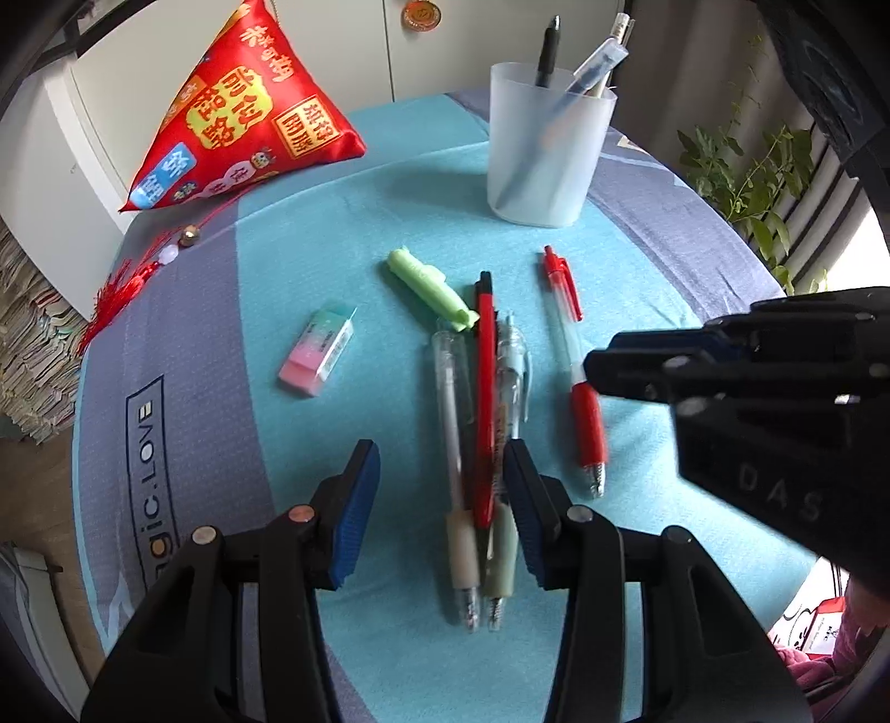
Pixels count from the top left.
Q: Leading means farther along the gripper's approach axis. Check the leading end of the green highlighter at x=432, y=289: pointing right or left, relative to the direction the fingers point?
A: Left.
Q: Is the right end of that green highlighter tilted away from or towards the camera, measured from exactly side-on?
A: Towards the camera.
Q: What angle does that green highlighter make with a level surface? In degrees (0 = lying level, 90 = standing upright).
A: 4°.
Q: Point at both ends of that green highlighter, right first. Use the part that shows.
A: x=472, y=327 and x=390, y=252
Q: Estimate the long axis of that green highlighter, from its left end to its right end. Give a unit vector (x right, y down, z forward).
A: [0.62, 0.66, -0.44]
